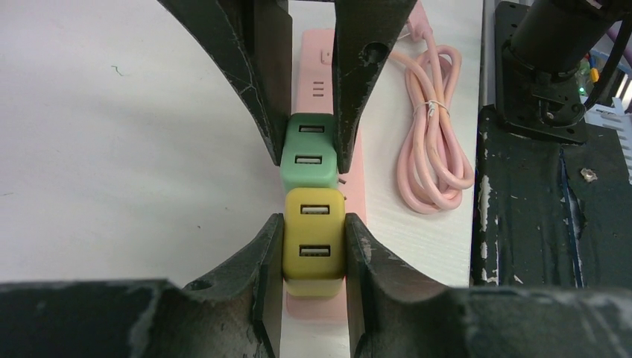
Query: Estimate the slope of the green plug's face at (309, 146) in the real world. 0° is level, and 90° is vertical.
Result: 7 degrees.
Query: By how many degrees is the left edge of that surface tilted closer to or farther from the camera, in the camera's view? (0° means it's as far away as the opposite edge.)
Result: Farther from the camera by 2 degrees.
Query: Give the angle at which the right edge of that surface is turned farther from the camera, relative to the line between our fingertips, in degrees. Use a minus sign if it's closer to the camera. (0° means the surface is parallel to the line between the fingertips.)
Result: 1
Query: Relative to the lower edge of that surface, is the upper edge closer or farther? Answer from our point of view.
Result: Farther.
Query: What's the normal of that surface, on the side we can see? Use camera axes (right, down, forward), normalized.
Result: x=-0.01, y=-0.44, z=-0.90
